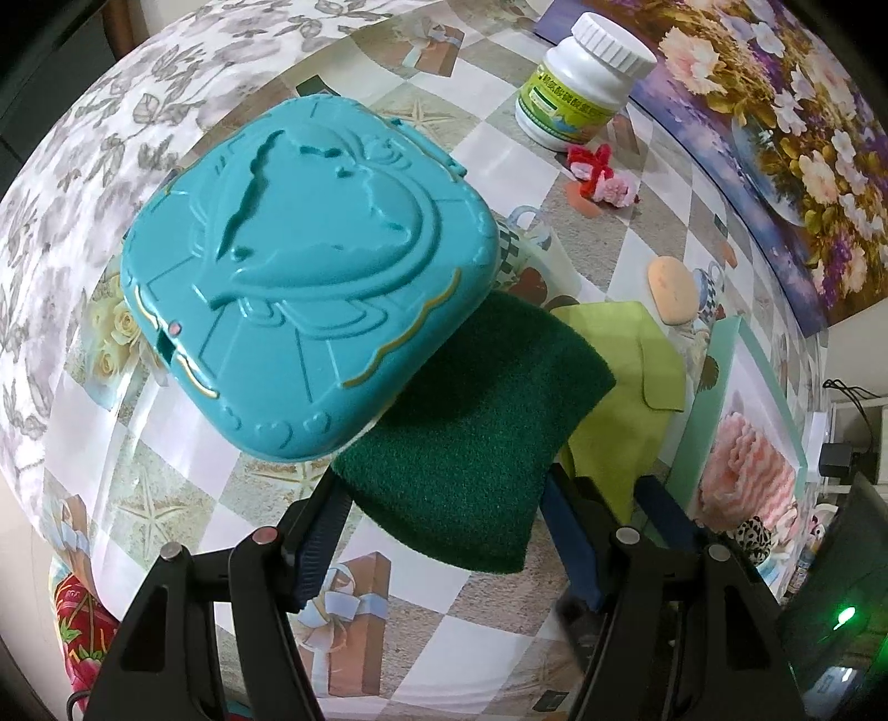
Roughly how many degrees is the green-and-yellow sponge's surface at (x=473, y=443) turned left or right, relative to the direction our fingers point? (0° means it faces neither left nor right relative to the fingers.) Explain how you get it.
Normal (right, down, forward): (0.05, -0.26, -0.97)
Fingers: (-0.02, -0.21, 0.98)
Result: 2° right
